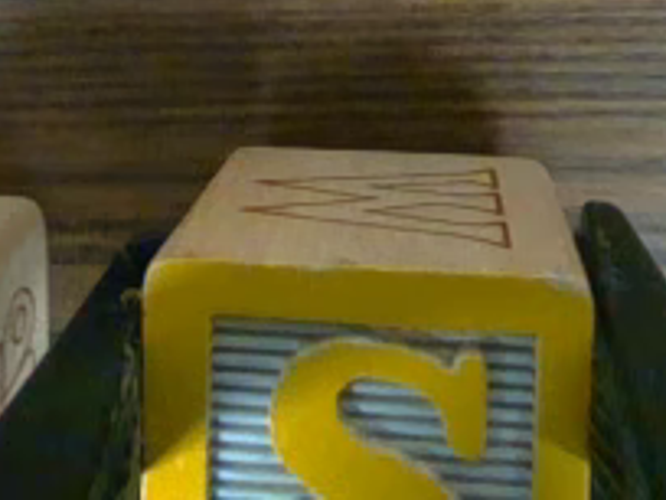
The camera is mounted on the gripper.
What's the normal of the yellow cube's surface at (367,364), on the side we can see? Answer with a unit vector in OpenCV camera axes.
[-0.06, 0.34, -0.94]

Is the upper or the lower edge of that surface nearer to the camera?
Upper

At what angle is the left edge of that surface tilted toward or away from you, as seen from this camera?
2 degrees away

